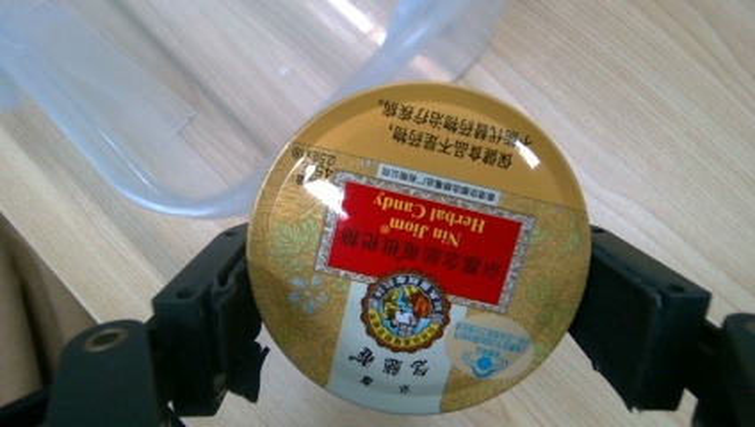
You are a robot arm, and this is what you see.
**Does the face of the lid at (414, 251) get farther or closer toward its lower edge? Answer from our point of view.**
farther

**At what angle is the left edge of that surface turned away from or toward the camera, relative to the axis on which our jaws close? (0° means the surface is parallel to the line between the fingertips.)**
1 degree away from the camera

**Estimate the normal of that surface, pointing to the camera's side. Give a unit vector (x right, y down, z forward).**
x=-0.02, y=0.13, z=-0.99

